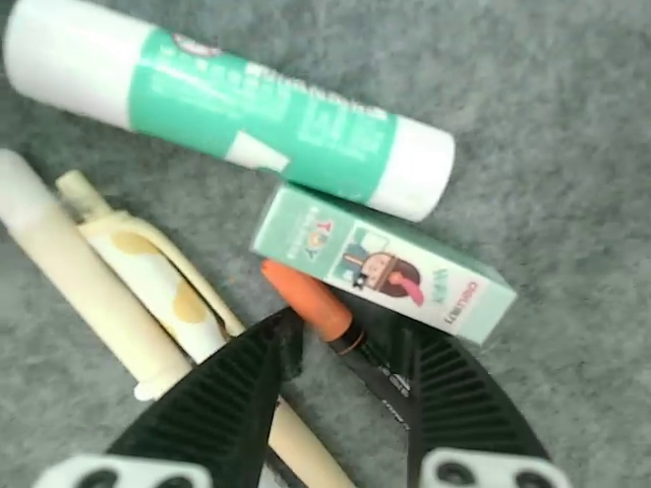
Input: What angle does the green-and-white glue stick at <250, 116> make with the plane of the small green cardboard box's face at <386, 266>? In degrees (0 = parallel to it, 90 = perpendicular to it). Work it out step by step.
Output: Ends: right <446, 185>; left <6, 32>
Axis, left to right (right, down, forward): (0.94, 0.29, 0.17)
Other normal: (0.03, 0.41, -0.91)
Result: 0 degrees
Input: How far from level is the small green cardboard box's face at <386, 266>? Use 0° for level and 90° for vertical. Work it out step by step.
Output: Normal (right, down, forward): (0.03, 0.41, -0.91)
Up: (0.04, 0.37, -0.93)
Result: 2 degrees
